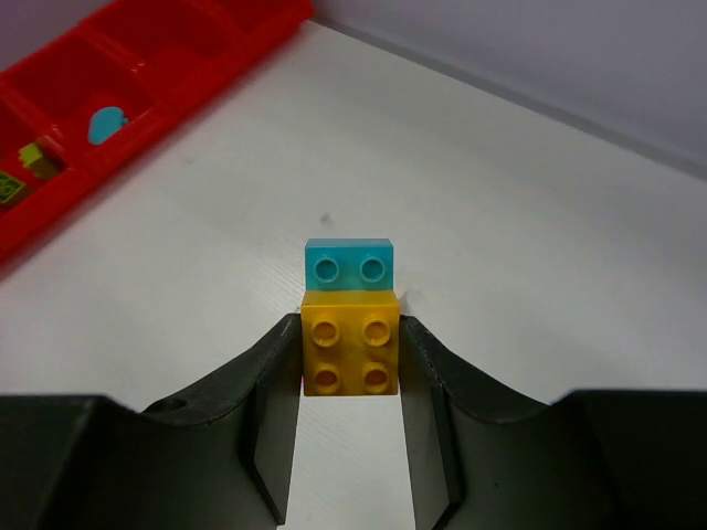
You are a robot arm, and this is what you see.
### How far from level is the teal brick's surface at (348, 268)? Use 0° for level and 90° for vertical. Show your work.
Normal (right, down, forward): [0.01, -0.02, -1.00]
Up: [-0.09, -0.46, -0.88]
Result: 27°

